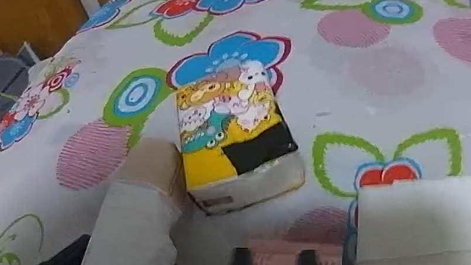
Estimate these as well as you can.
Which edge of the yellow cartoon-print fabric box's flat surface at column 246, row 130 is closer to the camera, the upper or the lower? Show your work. Normal (right, down, forward): x=-0.23, y=-0.67, z=-0.71
Result: the lower edge
